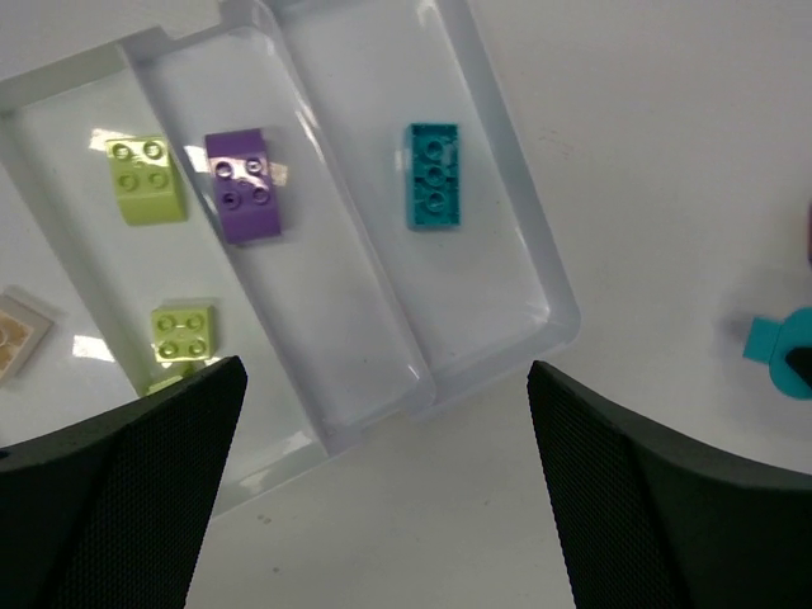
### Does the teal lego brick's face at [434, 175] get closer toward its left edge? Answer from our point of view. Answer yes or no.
yes

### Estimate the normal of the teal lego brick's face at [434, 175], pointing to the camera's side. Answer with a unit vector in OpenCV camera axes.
x=0.19, y=0.16, z=-0.97

